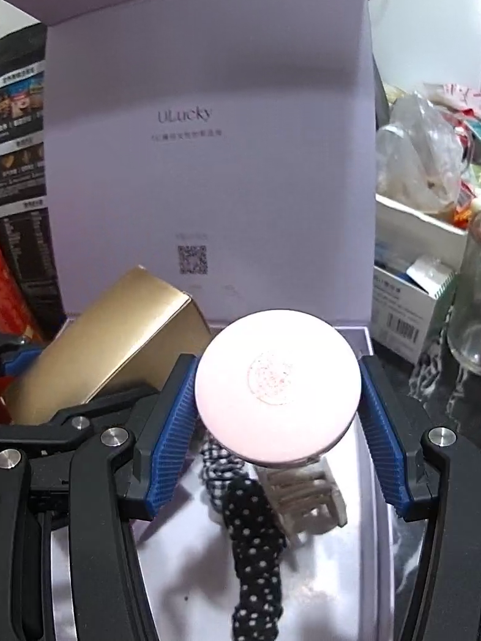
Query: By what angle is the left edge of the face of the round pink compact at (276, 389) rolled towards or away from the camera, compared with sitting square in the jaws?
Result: 4 deg away from the camera
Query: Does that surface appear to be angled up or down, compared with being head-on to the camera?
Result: Up
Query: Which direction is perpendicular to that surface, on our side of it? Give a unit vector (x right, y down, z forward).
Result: [-0.15, -0.51, -0.85]
